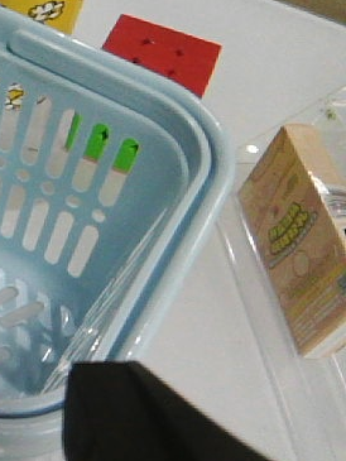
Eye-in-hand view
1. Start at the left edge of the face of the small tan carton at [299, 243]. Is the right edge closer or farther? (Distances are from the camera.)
Closer
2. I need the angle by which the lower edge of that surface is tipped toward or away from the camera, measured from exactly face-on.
4 degrees toward the camera
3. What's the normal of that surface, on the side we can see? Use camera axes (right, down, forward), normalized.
x=-0.91, y=-0.04, z=-0.42
